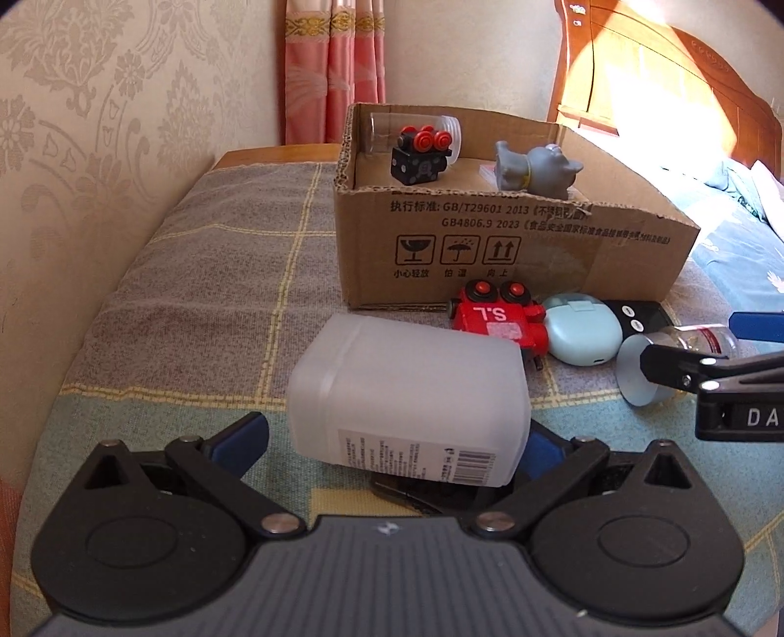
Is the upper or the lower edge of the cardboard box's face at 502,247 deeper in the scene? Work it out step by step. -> Normal (right, down, forward): [0.09, 0.71, -0.70]
Result: lower
